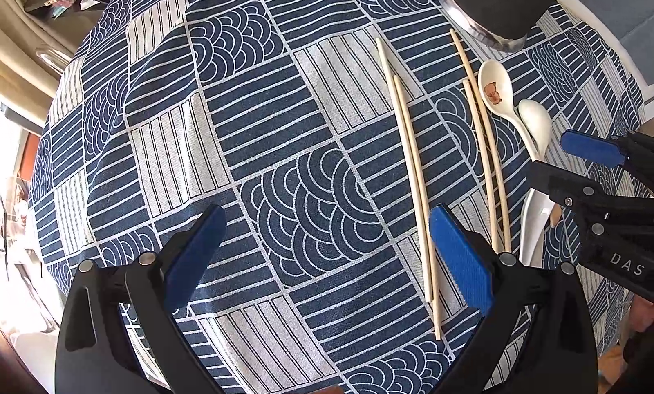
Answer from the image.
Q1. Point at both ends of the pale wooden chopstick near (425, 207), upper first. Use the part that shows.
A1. (395, 74) and (437, 340)

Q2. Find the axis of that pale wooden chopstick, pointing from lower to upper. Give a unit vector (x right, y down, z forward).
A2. [-0.14, -0.99, 0.05]

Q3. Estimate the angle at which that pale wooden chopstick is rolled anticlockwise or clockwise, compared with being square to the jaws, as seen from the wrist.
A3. anticlockwise by 9 degrees

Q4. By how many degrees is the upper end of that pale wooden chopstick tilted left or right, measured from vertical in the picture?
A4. left by 9 degrees

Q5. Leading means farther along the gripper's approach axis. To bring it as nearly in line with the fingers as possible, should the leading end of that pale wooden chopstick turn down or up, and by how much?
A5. turn it down by 57 degrees

